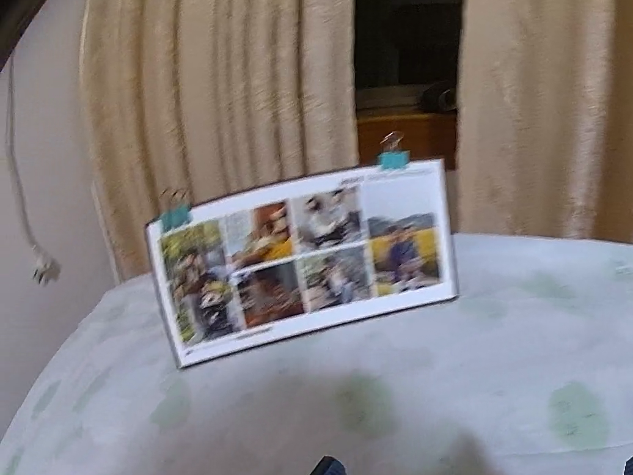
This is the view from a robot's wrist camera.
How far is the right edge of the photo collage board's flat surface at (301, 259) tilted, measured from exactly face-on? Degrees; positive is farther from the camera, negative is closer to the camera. -2
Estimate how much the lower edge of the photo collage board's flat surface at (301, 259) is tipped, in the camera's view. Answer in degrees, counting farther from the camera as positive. 5
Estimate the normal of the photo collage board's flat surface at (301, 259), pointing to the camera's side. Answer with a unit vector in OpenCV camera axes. [0.00, 0.03, -1.00]
